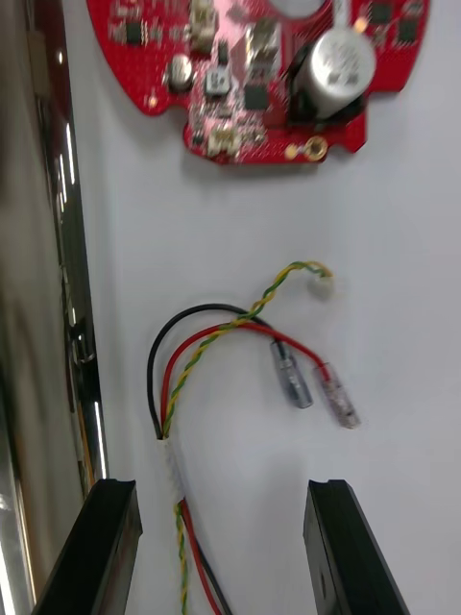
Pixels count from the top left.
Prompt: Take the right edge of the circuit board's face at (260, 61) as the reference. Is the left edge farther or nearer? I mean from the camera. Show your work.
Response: Normal (right, down, forward): (0.14, 0.19, -0.97)
Result: nearer

